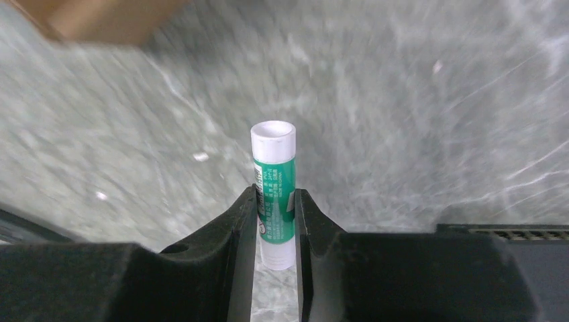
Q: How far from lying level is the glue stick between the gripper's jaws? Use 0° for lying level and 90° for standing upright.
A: 8°
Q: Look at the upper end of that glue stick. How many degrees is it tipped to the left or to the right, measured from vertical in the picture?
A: left by 2°
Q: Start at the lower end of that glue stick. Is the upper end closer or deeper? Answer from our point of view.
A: closer
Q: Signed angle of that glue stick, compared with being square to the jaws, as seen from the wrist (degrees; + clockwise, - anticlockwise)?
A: 0
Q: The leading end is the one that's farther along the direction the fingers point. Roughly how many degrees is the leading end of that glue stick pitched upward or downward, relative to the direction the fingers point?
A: up by 68°
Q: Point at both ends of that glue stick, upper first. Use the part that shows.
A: (273, 120) and (278, 270)
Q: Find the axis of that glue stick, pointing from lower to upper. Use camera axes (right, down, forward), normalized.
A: [-0.02, -0.88, -0.47]
